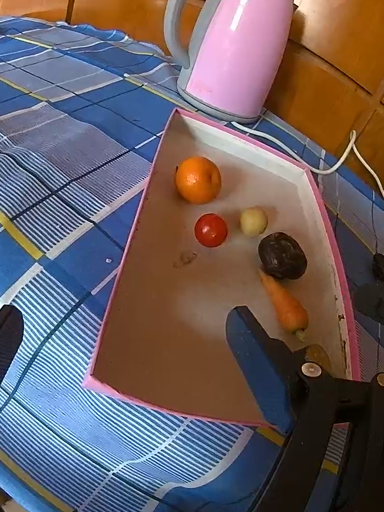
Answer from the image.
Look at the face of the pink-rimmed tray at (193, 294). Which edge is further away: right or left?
Right.
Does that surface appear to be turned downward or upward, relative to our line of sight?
Up.
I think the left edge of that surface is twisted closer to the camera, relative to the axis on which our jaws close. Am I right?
Yes.
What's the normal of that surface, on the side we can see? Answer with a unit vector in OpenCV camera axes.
[0.39, -0.56, -0.74]
